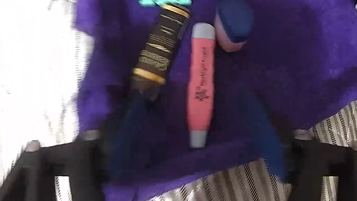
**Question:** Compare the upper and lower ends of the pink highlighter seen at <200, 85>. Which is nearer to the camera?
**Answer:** the lower end

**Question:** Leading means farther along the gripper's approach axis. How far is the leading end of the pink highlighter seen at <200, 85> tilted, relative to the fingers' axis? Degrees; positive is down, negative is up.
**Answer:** -49

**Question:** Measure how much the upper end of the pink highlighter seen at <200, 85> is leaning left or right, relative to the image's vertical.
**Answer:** right by 3°

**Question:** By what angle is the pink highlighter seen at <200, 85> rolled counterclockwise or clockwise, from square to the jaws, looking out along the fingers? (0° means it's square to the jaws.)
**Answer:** clockwise by 5°

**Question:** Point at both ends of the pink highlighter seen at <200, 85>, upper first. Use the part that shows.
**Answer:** <204, 22> and <196, 148>

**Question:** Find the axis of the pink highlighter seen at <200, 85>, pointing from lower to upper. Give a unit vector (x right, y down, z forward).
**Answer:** [0.09, -0.98, 0.15]

